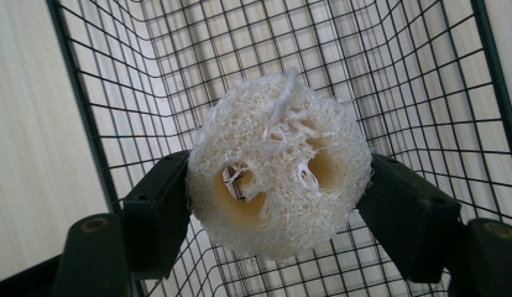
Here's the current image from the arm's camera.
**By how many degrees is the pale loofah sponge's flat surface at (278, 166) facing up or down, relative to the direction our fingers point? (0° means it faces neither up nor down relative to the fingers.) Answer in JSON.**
{"direction": "up", "degrees": 9}

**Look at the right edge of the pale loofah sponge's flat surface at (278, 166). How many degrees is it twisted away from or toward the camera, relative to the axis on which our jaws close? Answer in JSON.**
{"direction": "away", "degrees": 2}

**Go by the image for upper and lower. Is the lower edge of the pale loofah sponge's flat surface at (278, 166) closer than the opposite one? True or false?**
false

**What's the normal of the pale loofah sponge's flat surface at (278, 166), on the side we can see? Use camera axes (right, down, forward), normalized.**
(0.06, 0.16, -0.98)

